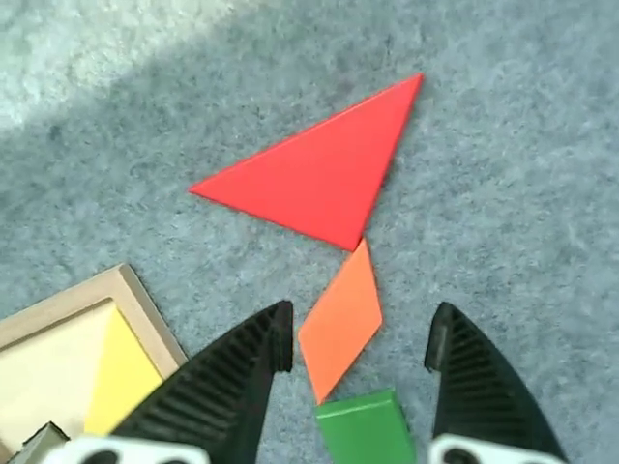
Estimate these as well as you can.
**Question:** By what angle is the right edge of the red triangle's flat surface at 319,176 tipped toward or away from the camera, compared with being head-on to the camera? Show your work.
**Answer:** Normal (right, down, forward): x=-0.13, y=0.25, z=-0.96
Result: 6° toward the camera

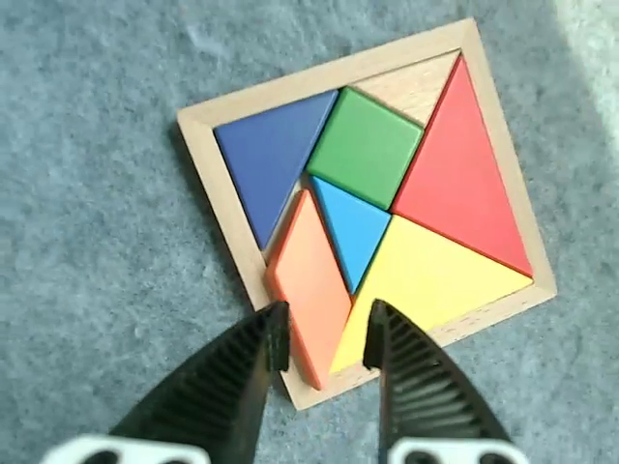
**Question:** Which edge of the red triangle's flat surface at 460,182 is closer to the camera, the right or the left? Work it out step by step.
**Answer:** Normal (right, down, forward): x=0.19, y=0.03, z=-0.98
Result: the left edge

